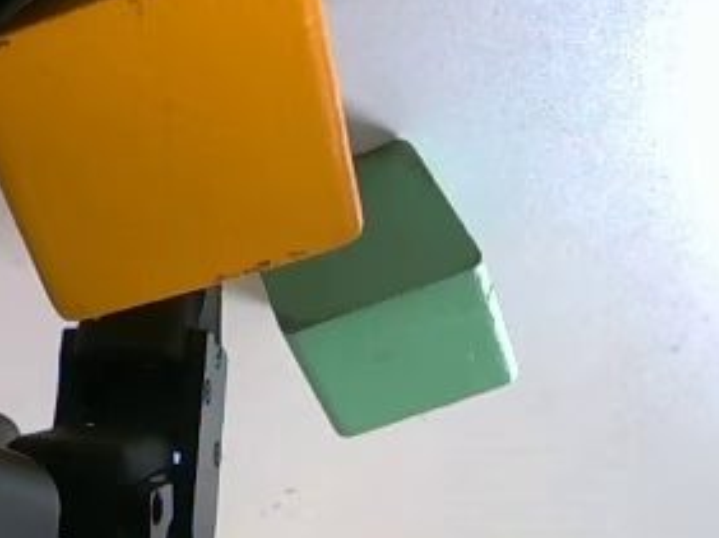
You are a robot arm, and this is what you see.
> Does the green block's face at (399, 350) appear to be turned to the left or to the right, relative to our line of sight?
right
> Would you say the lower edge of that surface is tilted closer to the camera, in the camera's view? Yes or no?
no
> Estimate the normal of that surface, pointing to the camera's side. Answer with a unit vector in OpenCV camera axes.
x=0.33, y=0.64, z=-0.70
